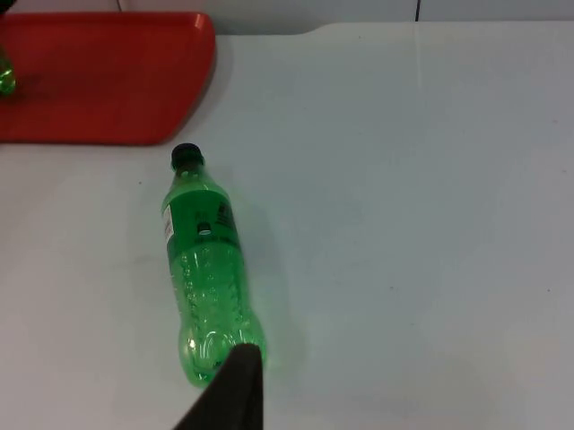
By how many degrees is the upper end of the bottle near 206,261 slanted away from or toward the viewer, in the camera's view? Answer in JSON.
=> {"direction": "away", "degrees": 45}
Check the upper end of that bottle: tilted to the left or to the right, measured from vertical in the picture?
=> left
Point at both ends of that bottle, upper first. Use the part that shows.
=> 186,143 and 225,381
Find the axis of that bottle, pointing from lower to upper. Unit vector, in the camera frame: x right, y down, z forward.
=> [-0.22, -0.67, 0.71]
